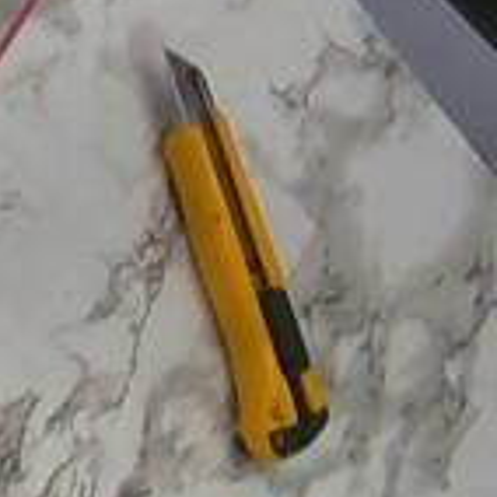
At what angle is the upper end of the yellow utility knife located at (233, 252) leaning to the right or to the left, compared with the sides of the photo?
17° to the left

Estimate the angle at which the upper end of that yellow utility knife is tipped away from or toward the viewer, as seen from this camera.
7° away from the viewer

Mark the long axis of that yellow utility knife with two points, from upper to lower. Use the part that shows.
(172, 53) and (297, 460)

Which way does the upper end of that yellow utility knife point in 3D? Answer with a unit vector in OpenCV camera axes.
x=-0.25, y=-0.96, z=0.11

